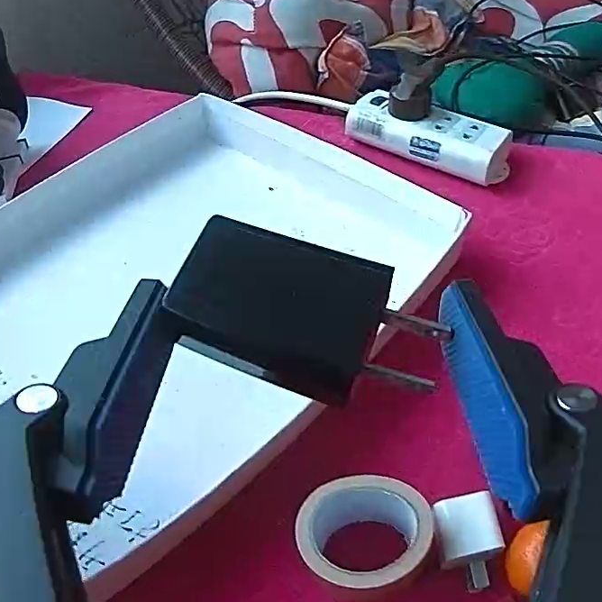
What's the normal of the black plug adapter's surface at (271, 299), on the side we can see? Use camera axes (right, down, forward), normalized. (0.00, -0.37, -0.93)
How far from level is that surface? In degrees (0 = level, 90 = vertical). 18°
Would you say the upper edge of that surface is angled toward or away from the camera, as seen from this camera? away
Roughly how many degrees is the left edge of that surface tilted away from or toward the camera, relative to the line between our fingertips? toward by 1°
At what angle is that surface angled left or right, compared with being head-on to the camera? left by 3°
